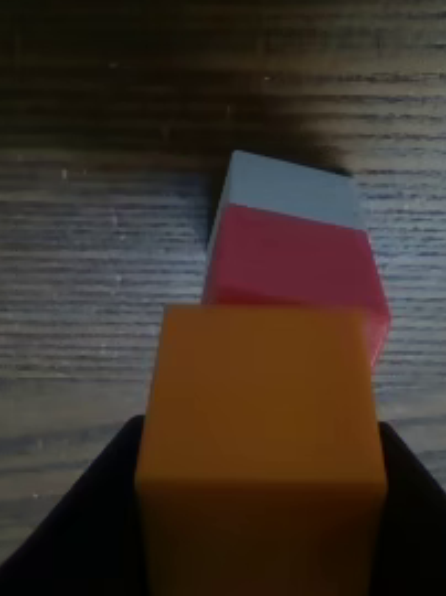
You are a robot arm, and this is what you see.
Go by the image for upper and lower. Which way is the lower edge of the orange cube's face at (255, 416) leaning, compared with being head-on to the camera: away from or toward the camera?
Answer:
Toward
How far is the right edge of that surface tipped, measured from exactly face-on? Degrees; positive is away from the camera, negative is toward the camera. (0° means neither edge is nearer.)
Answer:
3
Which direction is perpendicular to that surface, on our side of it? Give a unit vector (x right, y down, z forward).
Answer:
x=0.01, y=-0.72, z=-0.69
